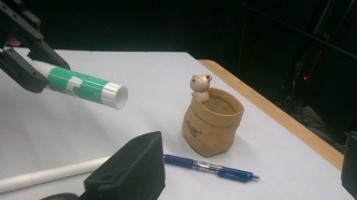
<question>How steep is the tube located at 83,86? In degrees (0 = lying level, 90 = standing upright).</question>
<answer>2 degrees</answer>
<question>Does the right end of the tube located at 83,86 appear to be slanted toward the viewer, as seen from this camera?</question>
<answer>Yep</answer>
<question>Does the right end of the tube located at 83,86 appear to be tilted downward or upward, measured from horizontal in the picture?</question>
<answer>Down</answer>
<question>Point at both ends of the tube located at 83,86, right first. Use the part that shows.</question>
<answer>126,101 and 31,68</answer>
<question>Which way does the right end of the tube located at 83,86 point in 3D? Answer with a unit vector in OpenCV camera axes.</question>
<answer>x=0.91, y=0.31, z=-0.27</answer>
